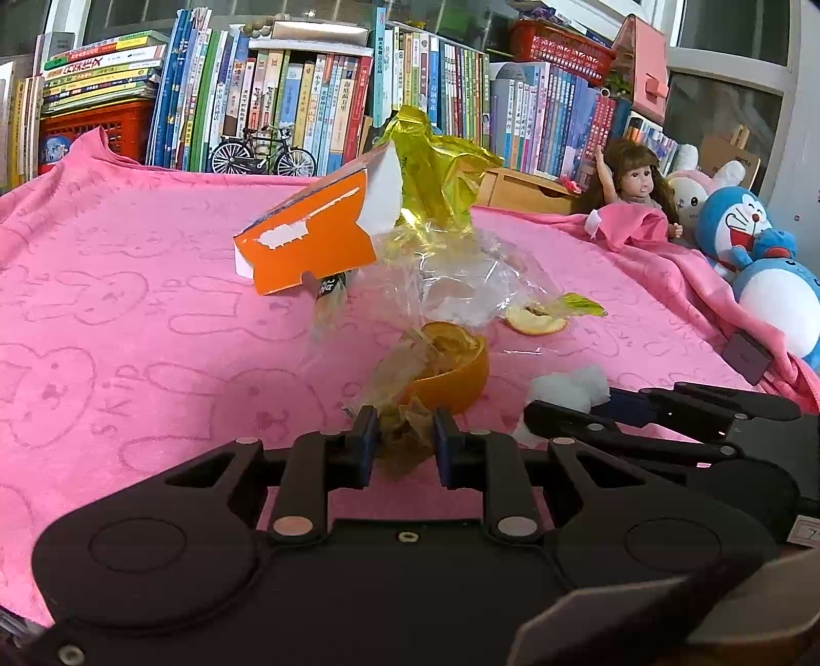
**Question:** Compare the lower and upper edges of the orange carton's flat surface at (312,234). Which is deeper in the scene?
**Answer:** the lower edge

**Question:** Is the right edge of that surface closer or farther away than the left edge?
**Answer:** closer

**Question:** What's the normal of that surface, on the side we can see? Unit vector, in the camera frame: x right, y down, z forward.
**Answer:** [-0.53, 0.36, -0.77]

